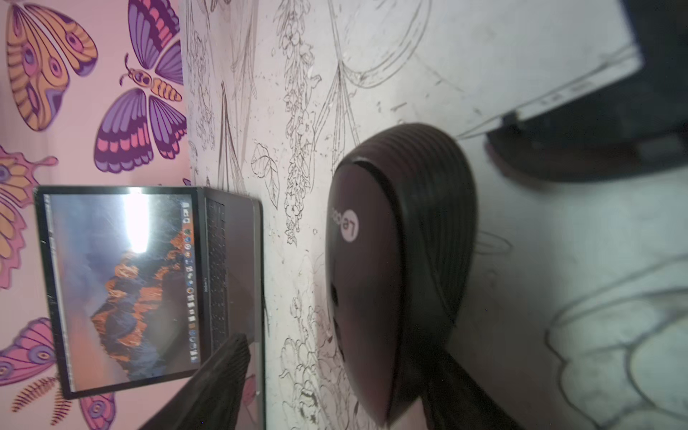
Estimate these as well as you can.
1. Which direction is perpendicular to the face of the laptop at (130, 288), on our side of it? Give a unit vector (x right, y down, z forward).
(0.35, 0.16, -0.92)
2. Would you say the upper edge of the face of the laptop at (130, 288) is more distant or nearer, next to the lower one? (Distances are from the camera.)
Nearer.
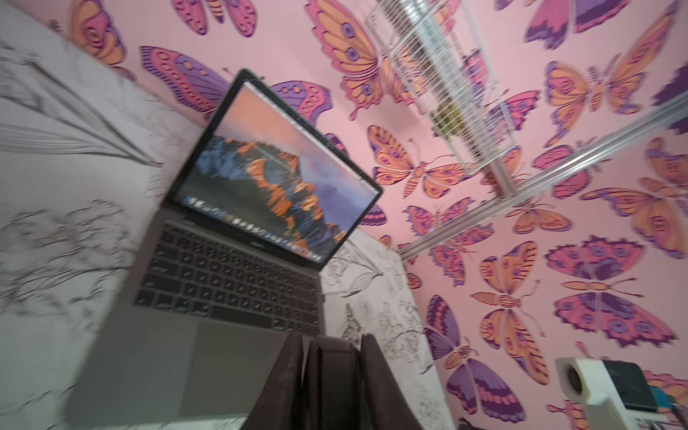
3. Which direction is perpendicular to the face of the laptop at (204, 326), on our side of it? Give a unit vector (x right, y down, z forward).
(0.74, -0.50, -0.45)
